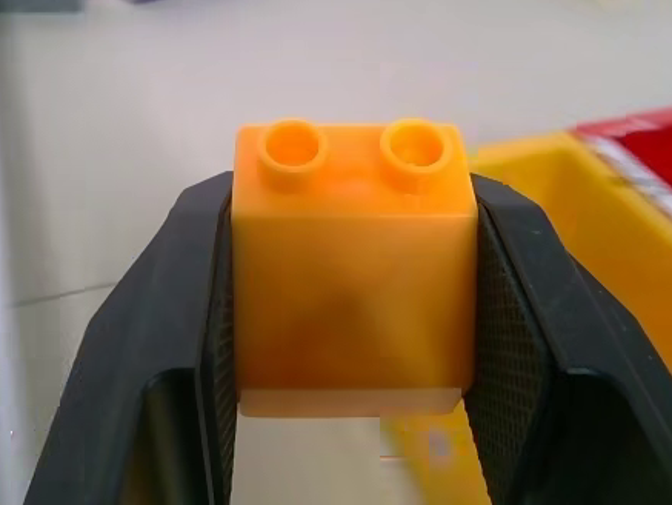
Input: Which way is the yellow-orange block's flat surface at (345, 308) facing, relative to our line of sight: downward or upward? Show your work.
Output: Normal (right, down, forward): x=0.05, y=0.32, z=-0.95
Result: Down.
